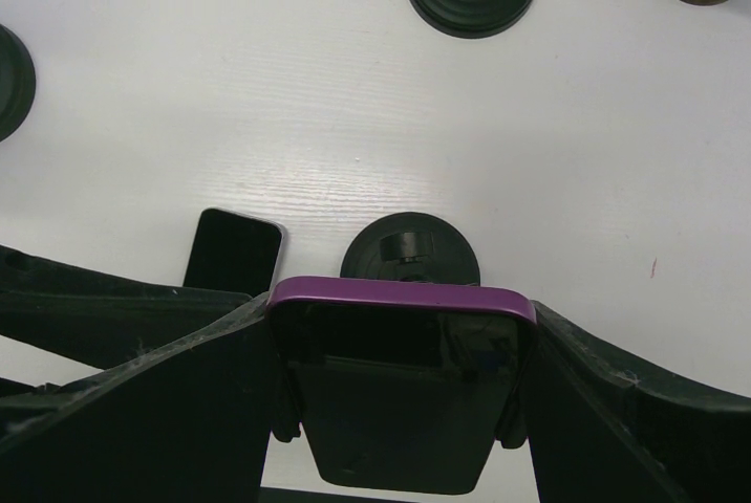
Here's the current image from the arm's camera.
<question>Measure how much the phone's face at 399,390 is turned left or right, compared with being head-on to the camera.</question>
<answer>left by 7 degrees</answer>
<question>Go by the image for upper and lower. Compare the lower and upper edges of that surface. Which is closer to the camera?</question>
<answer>the upper edge</answer>
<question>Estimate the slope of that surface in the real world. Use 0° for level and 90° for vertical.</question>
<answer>46 degrees</answer>
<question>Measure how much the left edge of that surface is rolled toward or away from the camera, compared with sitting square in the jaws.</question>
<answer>away from the camera by 3 degrees</answer>
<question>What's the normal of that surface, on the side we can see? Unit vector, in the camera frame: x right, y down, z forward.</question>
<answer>[-0.10, 0.70, -0.70]</answer>
